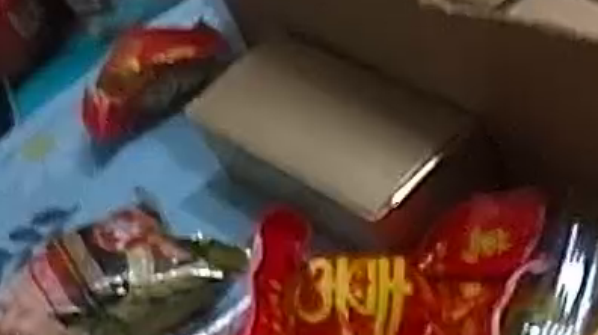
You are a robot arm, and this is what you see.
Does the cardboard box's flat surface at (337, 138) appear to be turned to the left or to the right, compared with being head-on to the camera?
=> left
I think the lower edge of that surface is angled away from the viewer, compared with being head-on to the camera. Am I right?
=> no
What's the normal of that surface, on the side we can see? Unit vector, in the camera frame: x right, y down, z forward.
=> [-0.40, -0.63, -0.66]
